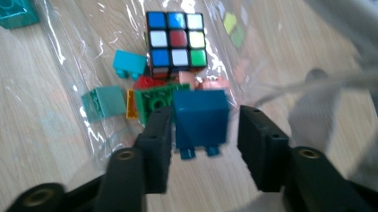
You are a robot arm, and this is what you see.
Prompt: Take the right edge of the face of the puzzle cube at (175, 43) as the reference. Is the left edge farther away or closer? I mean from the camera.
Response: Closer

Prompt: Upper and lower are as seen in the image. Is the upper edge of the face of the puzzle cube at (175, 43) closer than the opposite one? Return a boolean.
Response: False

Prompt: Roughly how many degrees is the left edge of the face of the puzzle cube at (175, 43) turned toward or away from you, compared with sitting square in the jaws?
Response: Toward me by 13°

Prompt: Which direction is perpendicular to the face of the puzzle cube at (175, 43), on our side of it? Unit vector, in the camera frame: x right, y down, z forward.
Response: x=0.22, y=-0.07, z=-0.97

